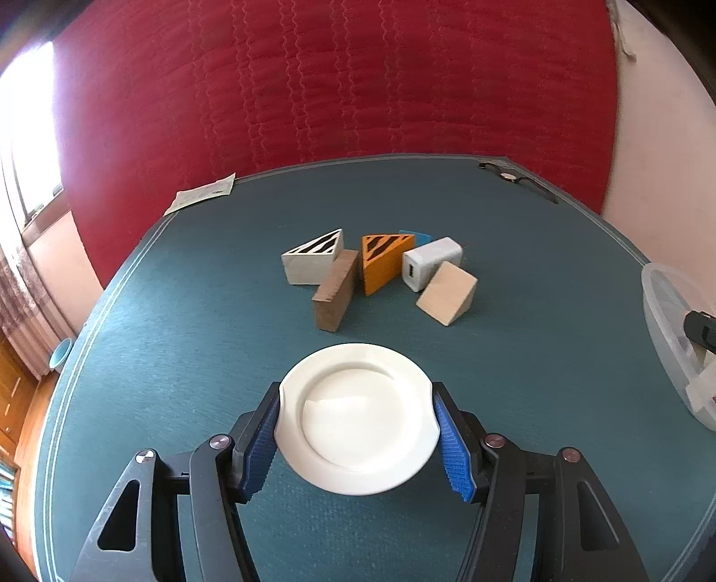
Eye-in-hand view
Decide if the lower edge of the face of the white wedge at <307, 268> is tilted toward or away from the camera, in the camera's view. away
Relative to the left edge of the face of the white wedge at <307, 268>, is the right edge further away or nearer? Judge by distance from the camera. nearer
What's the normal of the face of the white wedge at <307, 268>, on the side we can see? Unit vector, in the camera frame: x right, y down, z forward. [-0.16, 0.63, -0.76]
